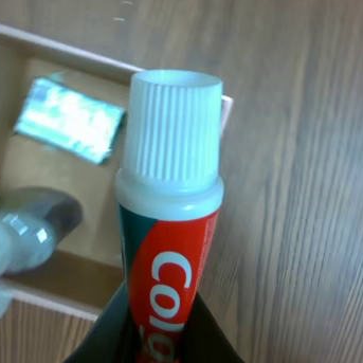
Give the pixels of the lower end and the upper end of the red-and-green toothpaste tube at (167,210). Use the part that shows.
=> (152,362) and (181,70)
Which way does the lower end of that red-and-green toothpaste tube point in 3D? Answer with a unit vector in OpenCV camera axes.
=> [-0.10, 0.96, 0.25]
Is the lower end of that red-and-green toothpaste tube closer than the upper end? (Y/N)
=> N
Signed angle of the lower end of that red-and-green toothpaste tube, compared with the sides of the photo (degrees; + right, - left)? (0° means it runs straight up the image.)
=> -6
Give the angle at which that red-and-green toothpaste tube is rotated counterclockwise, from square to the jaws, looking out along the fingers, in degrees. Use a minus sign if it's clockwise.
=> -4
